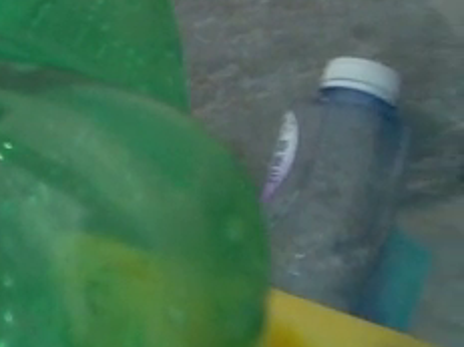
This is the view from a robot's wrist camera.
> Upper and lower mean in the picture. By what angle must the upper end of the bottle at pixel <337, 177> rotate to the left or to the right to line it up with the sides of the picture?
turn it to the left by 12 degrees
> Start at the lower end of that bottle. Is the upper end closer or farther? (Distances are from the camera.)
farther
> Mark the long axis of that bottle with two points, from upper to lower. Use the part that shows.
<361, 58> and <311, 300>
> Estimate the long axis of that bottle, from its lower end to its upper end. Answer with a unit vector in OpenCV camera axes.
[0.26, -0.92, 0.29]
